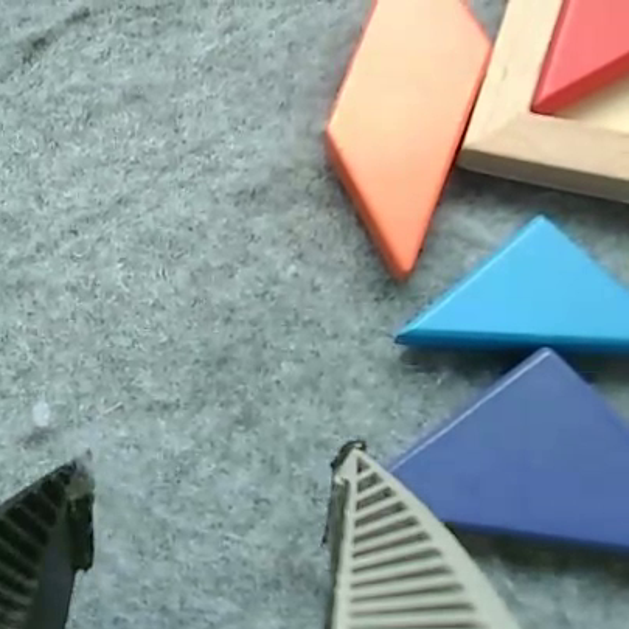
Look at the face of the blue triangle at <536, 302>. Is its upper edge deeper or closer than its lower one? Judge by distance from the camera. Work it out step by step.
Normal (right, down, forward): x=-0.01, y=-0.27, z=-0.96
Result: Deeper

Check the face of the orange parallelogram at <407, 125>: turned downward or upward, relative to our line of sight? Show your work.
Normal (right, down, forward): x=0.03, y=-0.24, z=-0.97
Result: Upward

